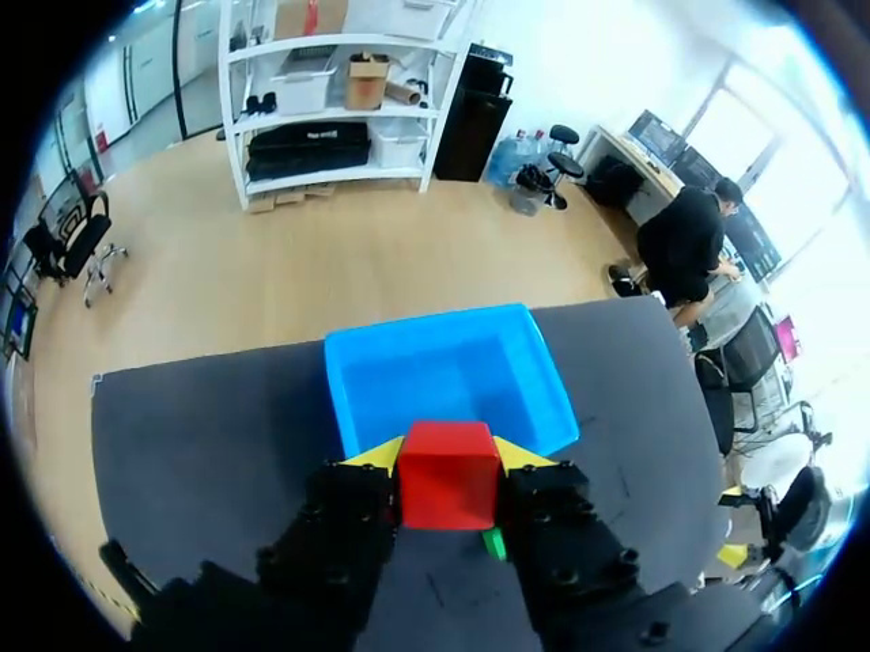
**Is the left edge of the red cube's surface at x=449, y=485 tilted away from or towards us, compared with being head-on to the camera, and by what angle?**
1° away.

